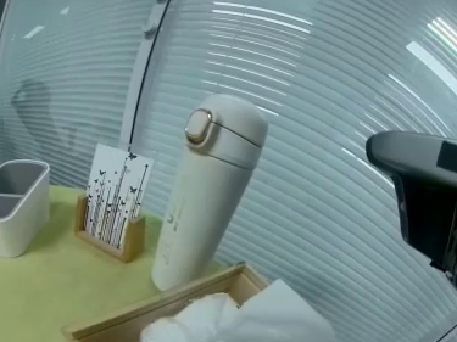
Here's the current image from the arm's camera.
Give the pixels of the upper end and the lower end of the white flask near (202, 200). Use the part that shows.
(242, 99) and (168, 291)
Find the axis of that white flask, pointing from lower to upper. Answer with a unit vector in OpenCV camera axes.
(0.38, -0.92, -0.12)
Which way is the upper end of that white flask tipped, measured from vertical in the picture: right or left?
Right
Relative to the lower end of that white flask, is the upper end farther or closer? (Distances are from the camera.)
Closer
